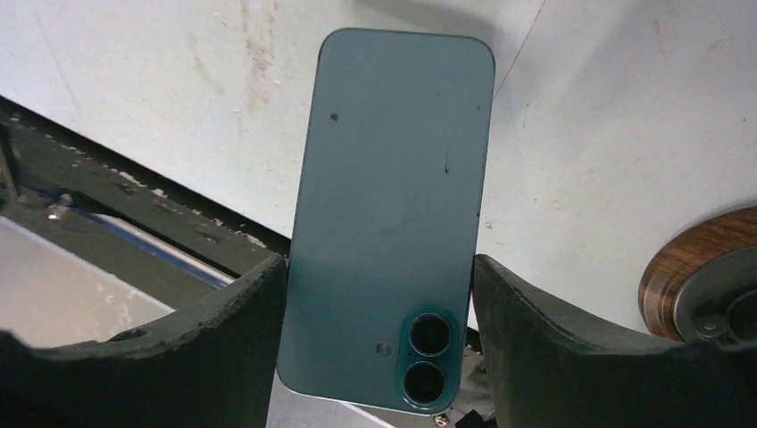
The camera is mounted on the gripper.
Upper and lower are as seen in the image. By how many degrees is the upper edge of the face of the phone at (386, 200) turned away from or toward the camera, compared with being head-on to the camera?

8 degrees away.

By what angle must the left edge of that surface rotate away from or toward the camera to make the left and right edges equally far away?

Turn it 1 degree away from the camera.

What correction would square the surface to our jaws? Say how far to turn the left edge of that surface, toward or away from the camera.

Turn it 1 degree away from the camera.

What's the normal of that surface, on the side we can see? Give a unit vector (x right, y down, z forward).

[0.00, -0.10, -1.00]

